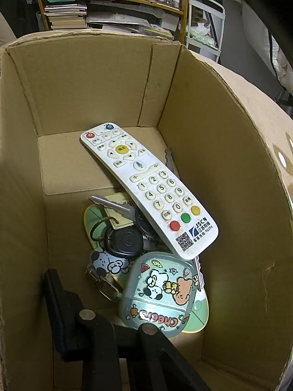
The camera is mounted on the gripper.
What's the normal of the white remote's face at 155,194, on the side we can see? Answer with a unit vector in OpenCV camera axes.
[0.09, -0.55, -0.83]
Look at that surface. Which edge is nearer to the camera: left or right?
left
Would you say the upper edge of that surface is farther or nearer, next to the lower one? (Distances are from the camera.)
farther
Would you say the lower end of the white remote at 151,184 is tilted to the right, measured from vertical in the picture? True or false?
true
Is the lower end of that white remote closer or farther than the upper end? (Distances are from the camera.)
closer
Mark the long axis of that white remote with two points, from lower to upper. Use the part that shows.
199,253 and 91,123
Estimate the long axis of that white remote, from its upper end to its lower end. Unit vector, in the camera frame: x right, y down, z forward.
[0.59, 0.70, -0.40]
